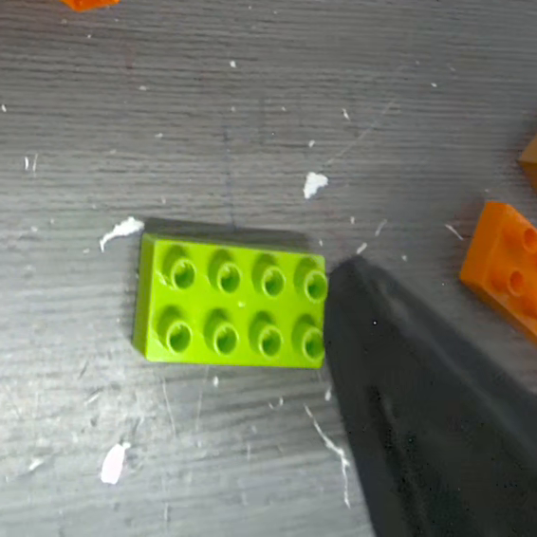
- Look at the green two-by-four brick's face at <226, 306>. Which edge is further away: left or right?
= Right
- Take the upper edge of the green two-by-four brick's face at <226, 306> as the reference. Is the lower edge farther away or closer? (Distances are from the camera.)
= Farther away
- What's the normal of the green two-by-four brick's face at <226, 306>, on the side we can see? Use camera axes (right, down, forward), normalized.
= [0.59, 0.18, -0.78]
